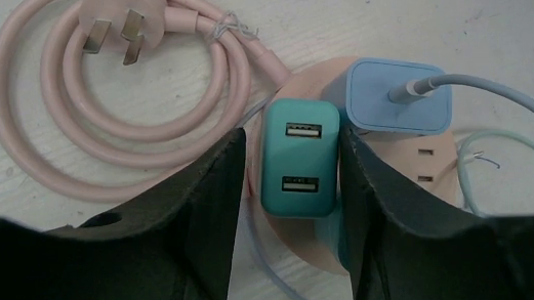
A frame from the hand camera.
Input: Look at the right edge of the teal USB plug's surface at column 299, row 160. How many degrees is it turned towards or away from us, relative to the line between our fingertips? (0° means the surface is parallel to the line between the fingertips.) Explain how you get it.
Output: Normal (right, down, forward): [0.04, -0.01, -1.00]
Line between the fingertips: [0.99, 0.01, -0.10]
Result: 8 deg away from us
